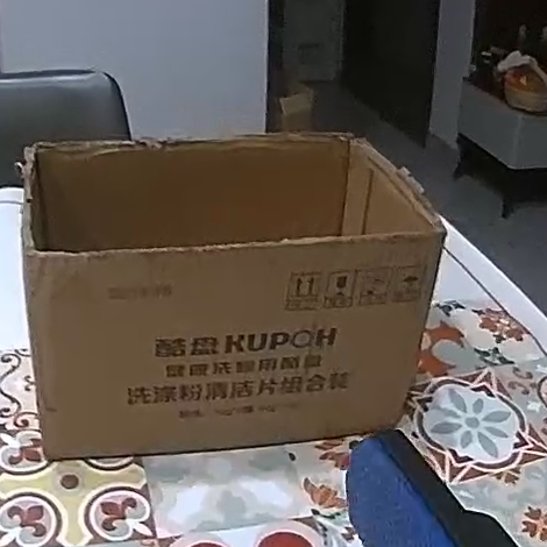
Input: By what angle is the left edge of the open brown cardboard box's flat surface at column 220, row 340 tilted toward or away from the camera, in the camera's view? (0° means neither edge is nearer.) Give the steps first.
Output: Normal (right, down, forward): [0.25, 0.55, -0.80]
Result: toward by 13°
